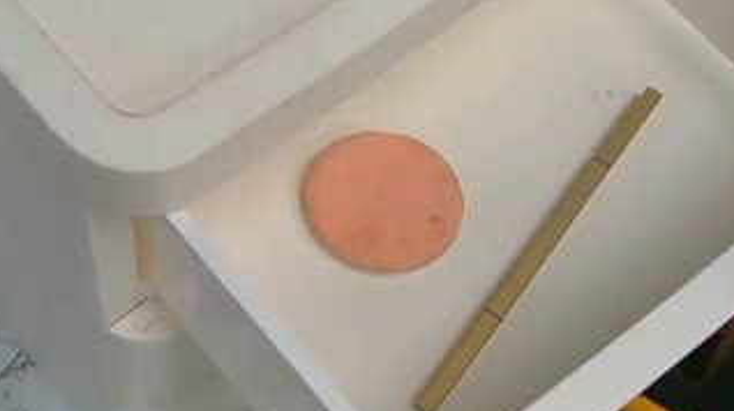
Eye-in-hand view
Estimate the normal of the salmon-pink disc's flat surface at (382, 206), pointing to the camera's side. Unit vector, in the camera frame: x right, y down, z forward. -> (0.26, -0.37, -0.89)
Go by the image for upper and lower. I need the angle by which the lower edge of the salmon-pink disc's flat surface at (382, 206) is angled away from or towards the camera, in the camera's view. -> towards the camera by 23°
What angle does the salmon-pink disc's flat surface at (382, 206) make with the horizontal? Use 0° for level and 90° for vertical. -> 10°
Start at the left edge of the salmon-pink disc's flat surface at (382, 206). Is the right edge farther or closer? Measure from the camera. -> farther
